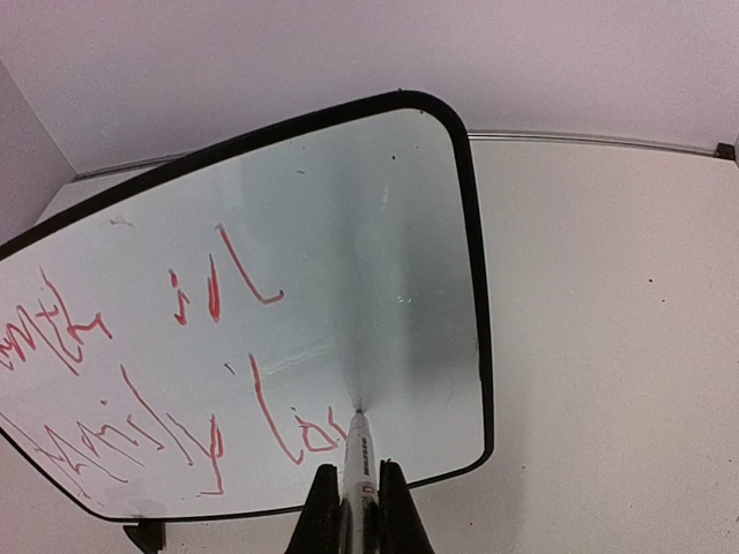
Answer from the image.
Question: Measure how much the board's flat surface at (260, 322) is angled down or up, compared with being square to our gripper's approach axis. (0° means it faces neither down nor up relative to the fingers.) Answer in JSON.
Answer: {"direction": "down", "degrees": 4}

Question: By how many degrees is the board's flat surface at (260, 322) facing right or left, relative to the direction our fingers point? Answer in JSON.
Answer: {"direction": "right", "degrees": 7}

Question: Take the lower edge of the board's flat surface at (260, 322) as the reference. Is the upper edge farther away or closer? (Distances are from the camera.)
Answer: Closer.

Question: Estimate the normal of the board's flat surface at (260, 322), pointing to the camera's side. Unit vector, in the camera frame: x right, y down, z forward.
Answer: x=0.13, y=0.50, z=-0.85

